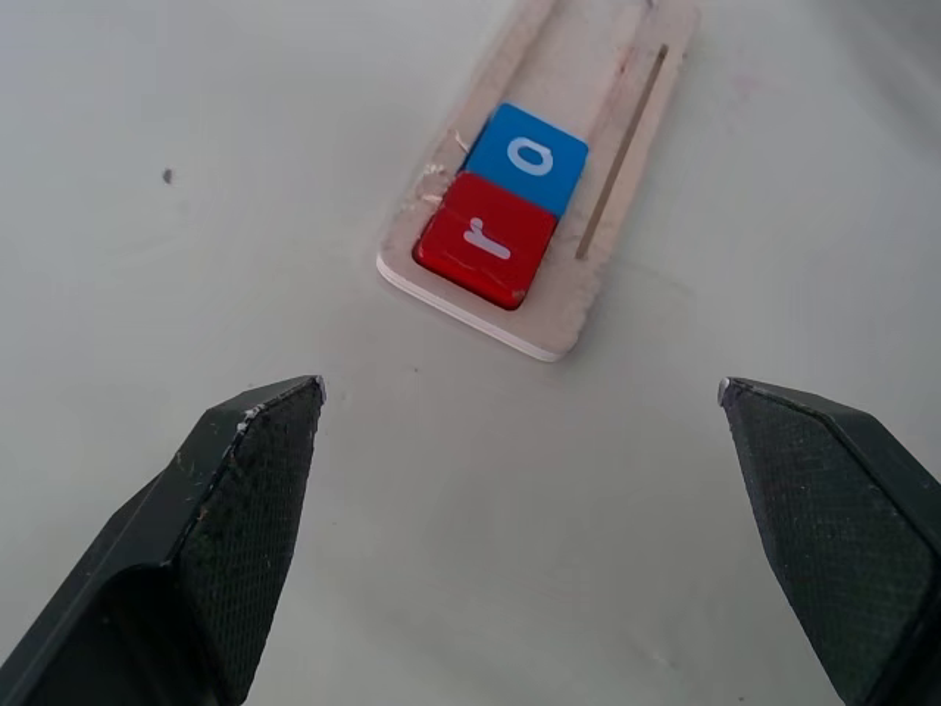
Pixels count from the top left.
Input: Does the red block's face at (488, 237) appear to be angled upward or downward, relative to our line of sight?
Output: upward
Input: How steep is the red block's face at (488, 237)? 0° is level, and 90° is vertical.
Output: 1 deg
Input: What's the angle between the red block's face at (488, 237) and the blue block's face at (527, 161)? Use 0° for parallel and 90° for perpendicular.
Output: 2 deg
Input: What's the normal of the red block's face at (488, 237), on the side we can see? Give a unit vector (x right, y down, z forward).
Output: (0.23, -0.33, -0.92)
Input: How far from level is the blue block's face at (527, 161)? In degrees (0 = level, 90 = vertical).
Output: 1 deg
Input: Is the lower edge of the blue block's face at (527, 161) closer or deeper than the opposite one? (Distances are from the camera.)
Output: closer
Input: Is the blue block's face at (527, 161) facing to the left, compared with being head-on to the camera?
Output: no
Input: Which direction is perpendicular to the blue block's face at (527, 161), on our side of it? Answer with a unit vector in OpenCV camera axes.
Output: (0.25, -0.35, -0.90)
